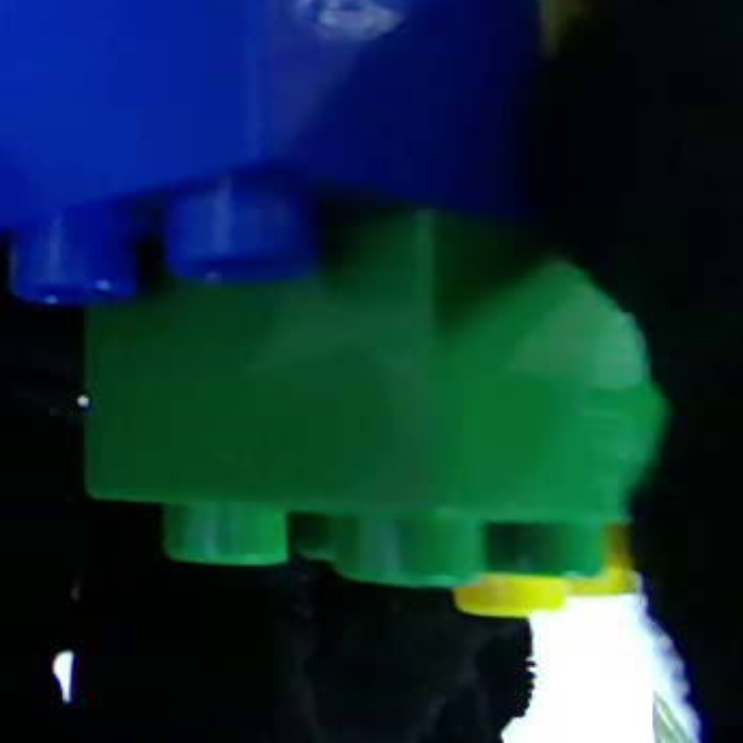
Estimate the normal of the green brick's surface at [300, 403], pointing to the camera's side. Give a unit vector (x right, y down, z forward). x=-0.45, y=0.02, z=-0.89
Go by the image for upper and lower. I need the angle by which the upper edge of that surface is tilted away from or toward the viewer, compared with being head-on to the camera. toward by 3°
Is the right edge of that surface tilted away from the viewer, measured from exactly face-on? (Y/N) N
